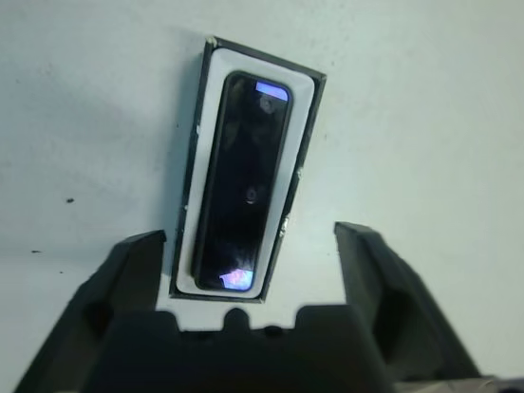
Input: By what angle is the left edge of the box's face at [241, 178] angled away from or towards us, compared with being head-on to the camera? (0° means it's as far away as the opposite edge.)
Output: Towards us by 11 deg
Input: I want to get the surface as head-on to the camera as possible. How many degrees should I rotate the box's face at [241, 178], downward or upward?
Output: Turn it upward by 8 deg
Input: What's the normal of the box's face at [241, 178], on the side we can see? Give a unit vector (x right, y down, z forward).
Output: [0.26, 0.20, -0.95]
